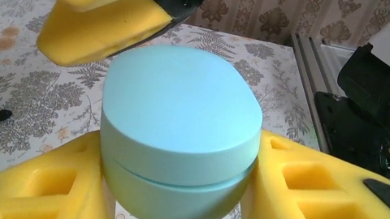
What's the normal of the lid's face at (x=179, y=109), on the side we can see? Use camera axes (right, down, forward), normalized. (0.11, -0.73, -0.68)
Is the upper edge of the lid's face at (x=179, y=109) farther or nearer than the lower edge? Farther.
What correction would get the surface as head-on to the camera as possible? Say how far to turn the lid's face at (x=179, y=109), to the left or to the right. Turn it 7 degrees to the left.
